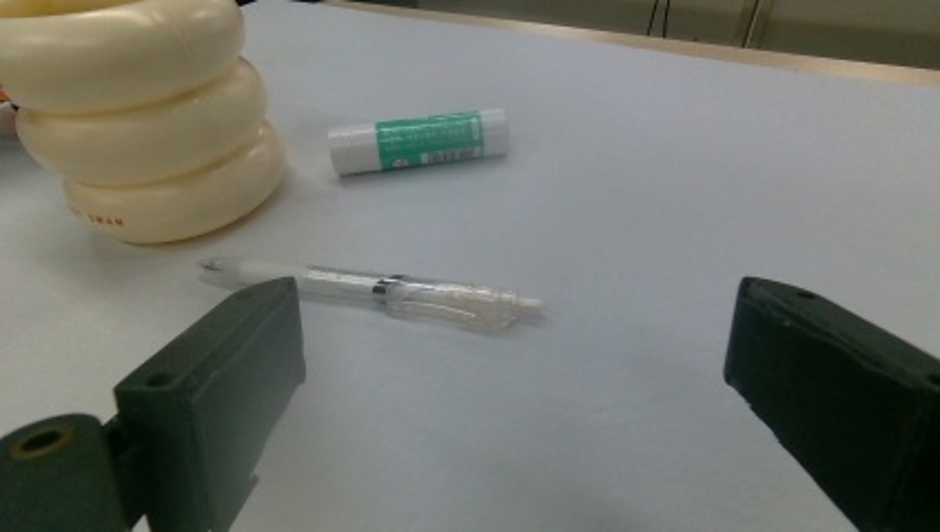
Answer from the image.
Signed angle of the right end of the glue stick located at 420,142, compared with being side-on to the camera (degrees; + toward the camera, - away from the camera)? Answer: 0
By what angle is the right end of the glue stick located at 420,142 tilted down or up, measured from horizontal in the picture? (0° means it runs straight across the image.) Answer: 8 degrees up
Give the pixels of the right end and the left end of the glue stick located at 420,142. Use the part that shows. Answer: 508,130 and 330,154
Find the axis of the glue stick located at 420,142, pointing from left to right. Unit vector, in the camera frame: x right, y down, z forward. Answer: x=0.99, y=-0.15, z=0.07
